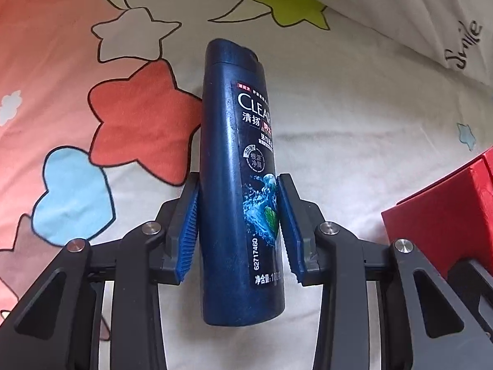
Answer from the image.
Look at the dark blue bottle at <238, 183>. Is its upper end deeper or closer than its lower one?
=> Deeper.
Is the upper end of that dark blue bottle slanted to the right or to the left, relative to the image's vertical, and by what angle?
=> 2° left.
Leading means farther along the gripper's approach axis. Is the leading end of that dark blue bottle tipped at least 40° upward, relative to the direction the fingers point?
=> Yes.
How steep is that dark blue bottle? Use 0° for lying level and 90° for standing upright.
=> 4°.
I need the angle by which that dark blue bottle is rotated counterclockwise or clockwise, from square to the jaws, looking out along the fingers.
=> 3° CCW.
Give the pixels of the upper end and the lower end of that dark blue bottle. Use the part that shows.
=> <233, 38> and <243, 326>
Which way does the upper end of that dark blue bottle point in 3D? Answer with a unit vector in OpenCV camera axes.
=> (-0.05, -0.98, 0.19)
